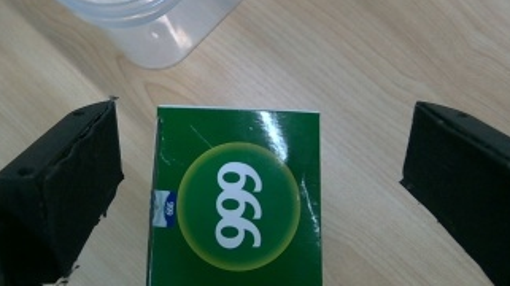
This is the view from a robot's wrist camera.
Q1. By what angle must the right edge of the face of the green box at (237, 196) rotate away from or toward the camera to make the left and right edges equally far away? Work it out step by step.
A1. Normal (right, down, forward): [0.11, -0.07, -0.99]
Result: turn it toward the camera by 3°

